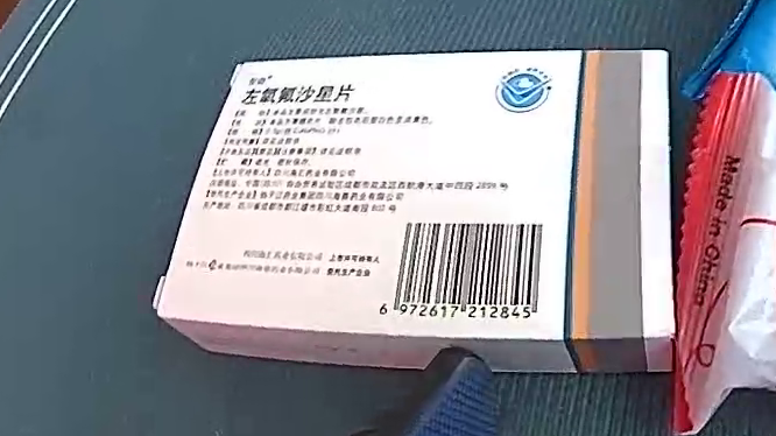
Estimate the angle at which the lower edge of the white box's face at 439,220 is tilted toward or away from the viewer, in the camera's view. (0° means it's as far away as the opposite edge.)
32° toward the viewer
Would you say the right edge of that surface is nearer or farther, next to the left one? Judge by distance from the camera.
nearer
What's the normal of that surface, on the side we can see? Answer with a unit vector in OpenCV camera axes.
x=-0.32, y=-0.51, z=-0.80
